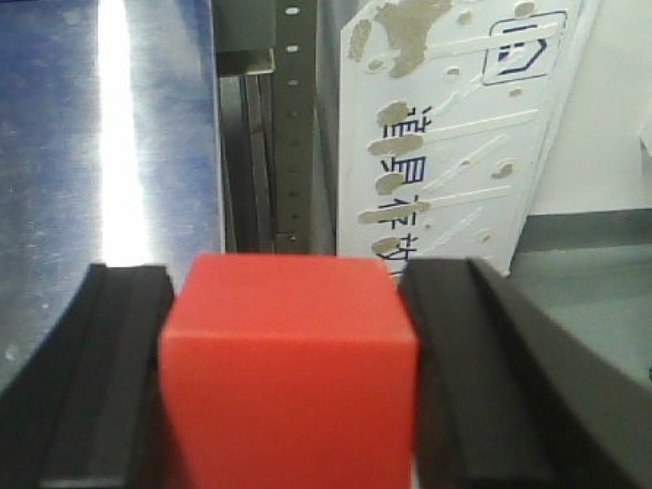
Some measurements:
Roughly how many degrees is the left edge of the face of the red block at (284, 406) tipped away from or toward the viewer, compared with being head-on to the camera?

toward by 4 deg

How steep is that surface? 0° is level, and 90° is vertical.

59 deg

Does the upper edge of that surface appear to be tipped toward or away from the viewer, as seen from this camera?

toward

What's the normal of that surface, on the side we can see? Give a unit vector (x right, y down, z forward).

x=0.11, y=0.41, z=-0.90

